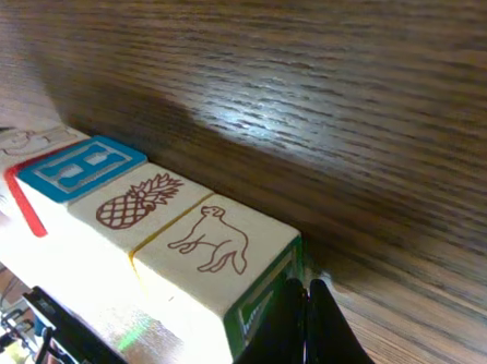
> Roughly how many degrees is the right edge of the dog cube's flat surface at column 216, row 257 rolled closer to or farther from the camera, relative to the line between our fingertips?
1° farther
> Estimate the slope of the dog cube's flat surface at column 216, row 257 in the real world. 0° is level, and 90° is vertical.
89°
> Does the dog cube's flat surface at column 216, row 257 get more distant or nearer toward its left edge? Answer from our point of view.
more distant
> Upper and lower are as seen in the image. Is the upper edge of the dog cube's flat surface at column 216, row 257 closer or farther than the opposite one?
farther
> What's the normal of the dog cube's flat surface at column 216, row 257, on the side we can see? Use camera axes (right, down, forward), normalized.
x=-0.07, y=-0.82, z=-0.57
